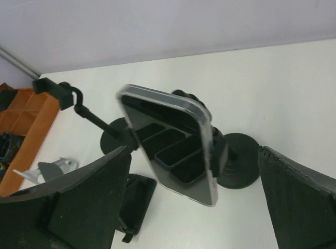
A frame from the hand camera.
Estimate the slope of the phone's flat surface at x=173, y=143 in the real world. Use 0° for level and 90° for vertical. 73 deg
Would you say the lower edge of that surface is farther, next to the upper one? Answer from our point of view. yes
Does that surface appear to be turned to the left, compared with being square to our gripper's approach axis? yes
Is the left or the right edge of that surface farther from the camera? left
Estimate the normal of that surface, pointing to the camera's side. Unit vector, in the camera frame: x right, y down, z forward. (-0.49, 0.69, -0.54)
